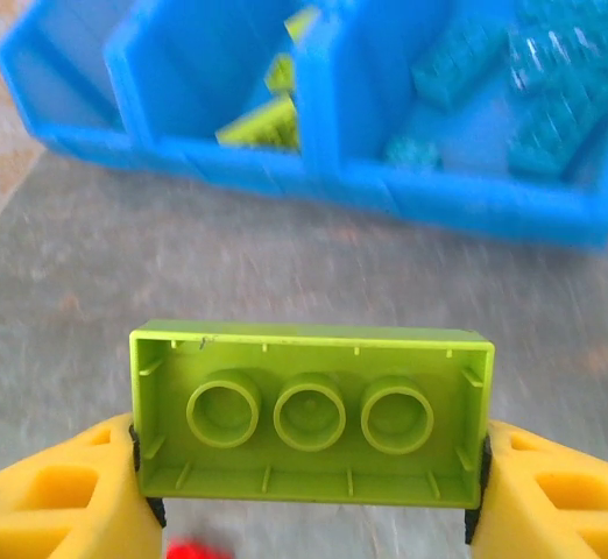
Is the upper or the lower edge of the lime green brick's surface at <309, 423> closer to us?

The upper edge

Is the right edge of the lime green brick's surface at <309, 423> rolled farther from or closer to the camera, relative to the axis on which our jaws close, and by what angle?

2° closer to the camera

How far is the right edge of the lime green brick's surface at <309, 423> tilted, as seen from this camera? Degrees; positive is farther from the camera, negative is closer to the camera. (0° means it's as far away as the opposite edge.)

-3

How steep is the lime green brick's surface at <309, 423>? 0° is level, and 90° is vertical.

37°

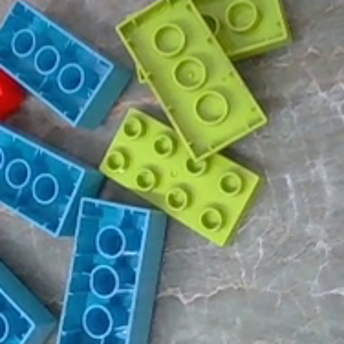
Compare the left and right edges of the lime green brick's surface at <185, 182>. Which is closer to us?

The right edge

